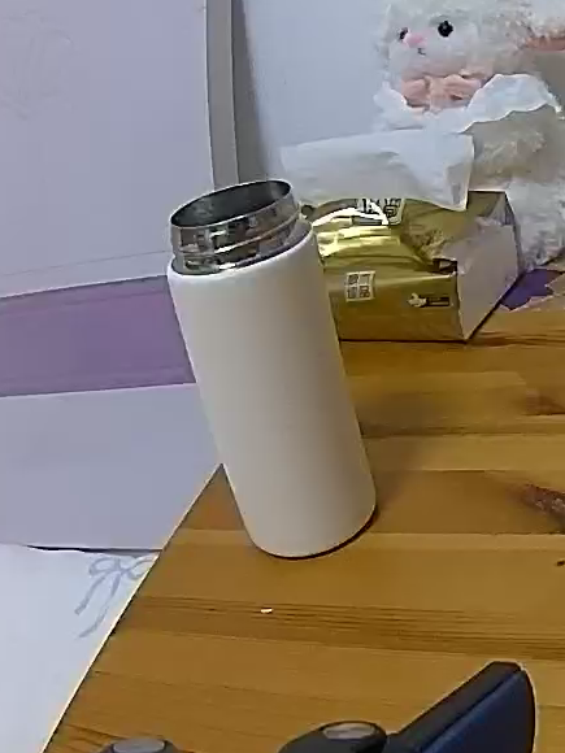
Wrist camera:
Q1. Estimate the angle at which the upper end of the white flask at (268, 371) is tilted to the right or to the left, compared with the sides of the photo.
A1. To the left by 14°.

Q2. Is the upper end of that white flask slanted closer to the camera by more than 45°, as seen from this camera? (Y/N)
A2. N

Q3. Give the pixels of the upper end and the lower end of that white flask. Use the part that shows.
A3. (229, 187) and (319, 553)

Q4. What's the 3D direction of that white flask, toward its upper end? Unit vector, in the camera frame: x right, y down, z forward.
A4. x=-0.23, y=-0.88, z=-0.42

